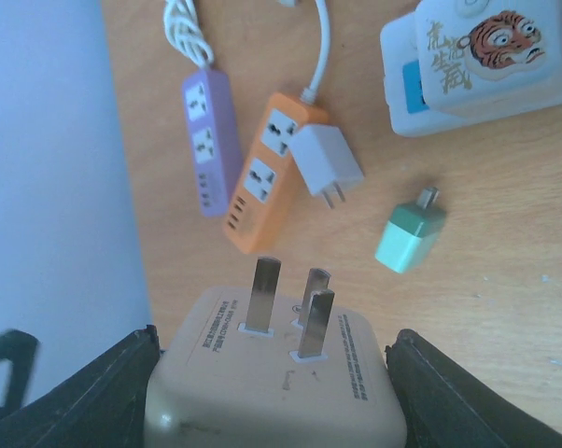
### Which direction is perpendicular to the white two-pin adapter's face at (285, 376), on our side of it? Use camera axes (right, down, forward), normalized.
[0.17, -0.94, -0.29]

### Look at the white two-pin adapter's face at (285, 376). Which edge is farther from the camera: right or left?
The right edge.

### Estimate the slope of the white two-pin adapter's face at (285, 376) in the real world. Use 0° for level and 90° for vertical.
89°.

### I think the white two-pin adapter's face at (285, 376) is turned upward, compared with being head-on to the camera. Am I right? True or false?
True.

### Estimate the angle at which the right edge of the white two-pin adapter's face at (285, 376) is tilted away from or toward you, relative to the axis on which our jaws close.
Away from me by 9°.

